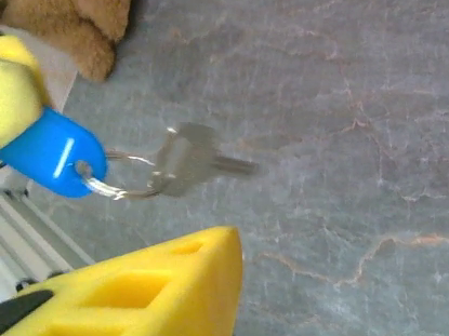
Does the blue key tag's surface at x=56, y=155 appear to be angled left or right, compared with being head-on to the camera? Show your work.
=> Normal (right, down, forward): (-0.29, 0.41, -0.87)
Result: left
